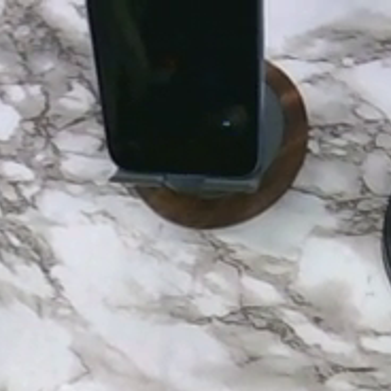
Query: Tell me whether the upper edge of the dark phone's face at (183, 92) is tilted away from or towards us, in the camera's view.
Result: towards
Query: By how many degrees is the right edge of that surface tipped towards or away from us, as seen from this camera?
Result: towards by 16°
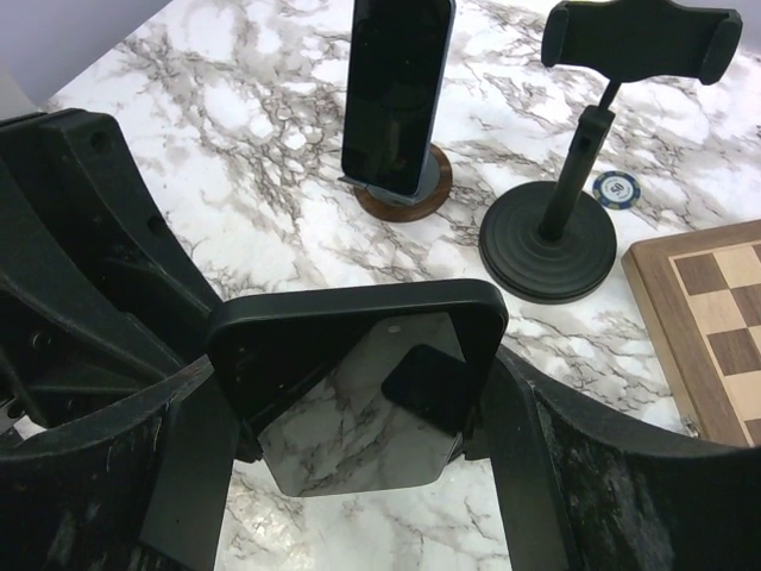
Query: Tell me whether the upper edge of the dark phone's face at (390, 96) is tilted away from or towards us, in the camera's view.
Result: towards
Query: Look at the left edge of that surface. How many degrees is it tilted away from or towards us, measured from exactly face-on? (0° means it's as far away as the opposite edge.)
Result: away by 24°
